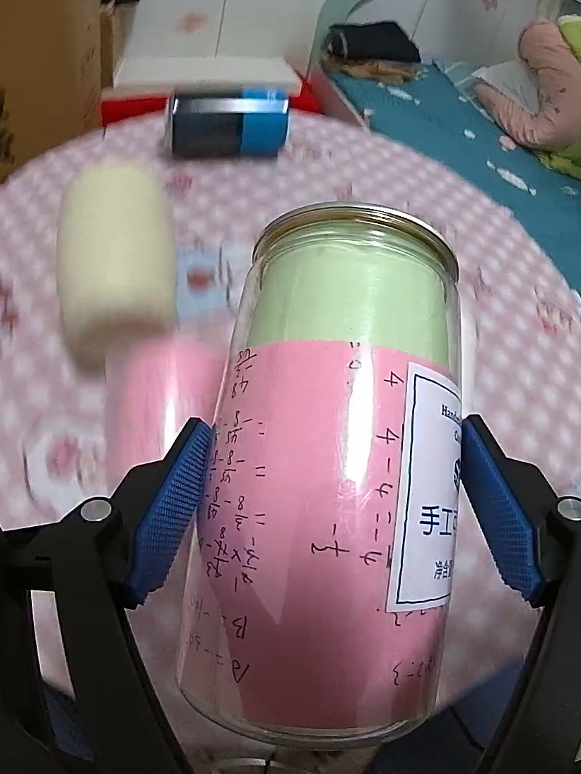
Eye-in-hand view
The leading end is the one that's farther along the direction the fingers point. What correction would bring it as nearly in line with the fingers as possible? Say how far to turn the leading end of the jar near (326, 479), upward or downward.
turn it 45 deg down

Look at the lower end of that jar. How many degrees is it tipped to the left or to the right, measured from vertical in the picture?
8 deg left

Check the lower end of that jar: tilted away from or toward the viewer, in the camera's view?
toward

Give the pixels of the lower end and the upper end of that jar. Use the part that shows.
(286, 745) and (362, 203)

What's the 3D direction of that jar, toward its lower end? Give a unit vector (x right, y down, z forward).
[-0.17, 0.93, -0.33]

